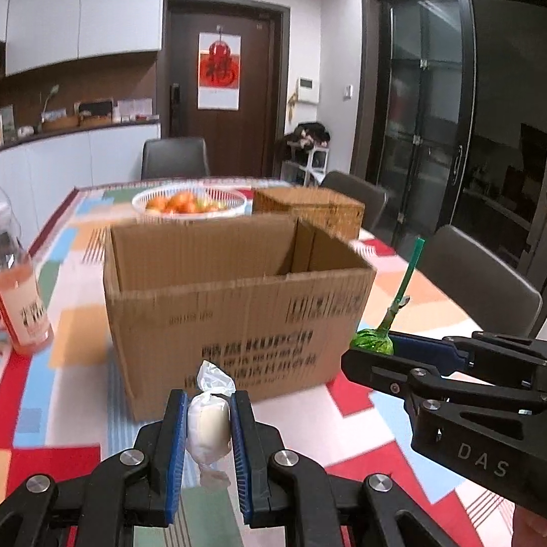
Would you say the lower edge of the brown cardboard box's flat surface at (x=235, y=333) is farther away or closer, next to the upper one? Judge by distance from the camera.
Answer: farther away
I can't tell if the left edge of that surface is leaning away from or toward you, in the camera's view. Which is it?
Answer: toward
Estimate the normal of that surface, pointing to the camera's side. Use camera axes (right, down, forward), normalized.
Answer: [0.41, 0.49, -0.77]
